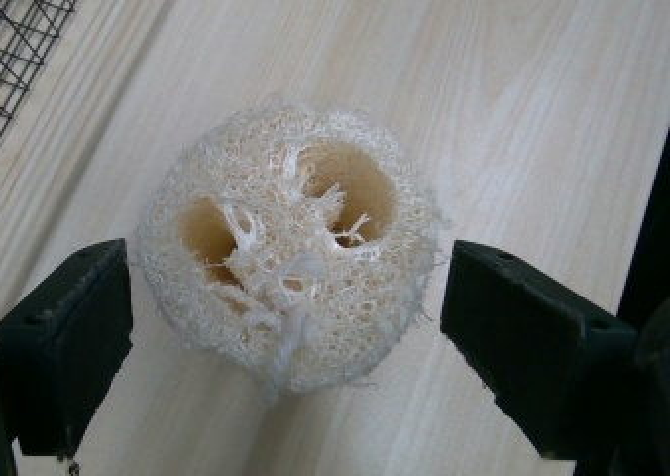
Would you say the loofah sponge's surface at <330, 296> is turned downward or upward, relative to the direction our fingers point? Up
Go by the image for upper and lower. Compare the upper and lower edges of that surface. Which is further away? Upper
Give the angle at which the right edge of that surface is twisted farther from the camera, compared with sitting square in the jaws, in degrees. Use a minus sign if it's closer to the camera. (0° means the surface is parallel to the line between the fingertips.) -2
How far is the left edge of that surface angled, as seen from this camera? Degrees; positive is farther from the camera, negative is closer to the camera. -8
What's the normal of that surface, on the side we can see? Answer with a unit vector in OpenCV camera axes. [0.14, -0.42, -0.90]
